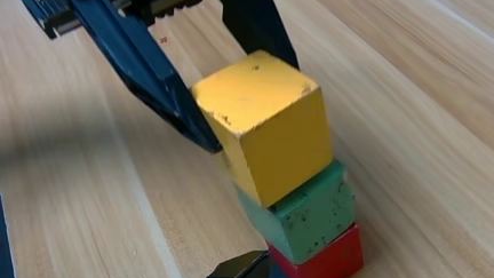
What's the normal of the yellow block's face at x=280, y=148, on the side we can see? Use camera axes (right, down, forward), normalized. x=0.49, y=0.37, z=-0.79
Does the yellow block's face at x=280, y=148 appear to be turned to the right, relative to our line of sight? yes
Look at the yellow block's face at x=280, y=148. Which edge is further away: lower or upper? lower
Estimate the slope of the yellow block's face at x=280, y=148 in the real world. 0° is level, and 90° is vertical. 85°
